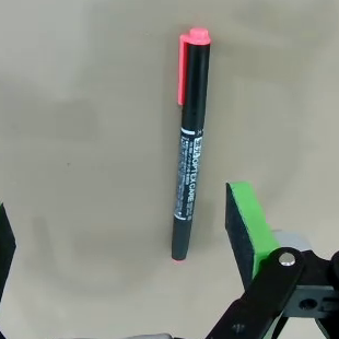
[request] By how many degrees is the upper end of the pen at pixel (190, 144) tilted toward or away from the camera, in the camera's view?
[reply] toward the camera by 32 degrees
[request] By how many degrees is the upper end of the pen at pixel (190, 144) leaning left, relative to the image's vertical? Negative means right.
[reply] -4
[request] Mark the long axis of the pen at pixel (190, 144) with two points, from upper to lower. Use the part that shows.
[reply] (196, 28) and (179, 261)
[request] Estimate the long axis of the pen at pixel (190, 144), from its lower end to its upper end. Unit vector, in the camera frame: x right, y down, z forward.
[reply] [0.04, -0.84, -0.54]
